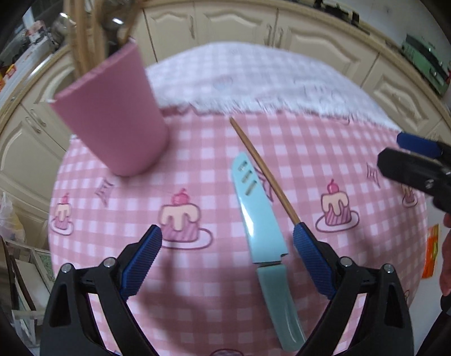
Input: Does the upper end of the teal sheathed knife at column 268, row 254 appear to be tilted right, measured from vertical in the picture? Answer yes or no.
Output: no
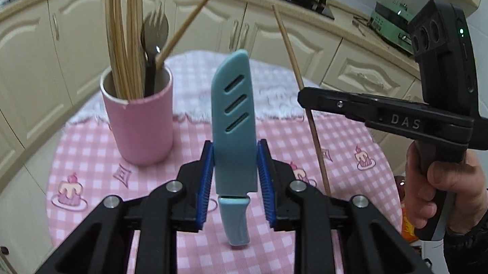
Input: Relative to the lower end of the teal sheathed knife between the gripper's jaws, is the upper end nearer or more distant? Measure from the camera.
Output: nearer
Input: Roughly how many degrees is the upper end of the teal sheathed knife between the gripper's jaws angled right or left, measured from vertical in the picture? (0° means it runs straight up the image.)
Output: 0°
